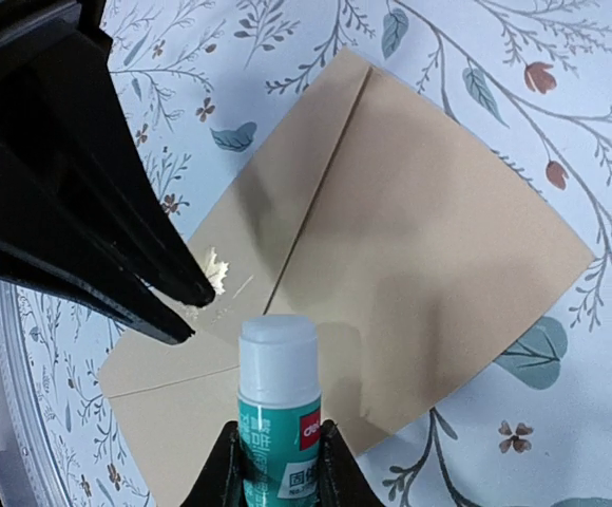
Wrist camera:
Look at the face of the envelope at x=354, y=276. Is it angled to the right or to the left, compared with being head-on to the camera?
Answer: to the left
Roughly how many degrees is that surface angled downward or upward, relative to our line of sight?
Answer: 2 degrees upward
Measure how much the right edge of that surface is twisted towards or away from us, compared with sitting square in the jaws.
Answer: 34 degrees towards us
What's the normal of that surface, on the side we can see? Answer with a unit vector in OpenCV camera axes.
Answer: (-0.50, -0.09, -0.86)
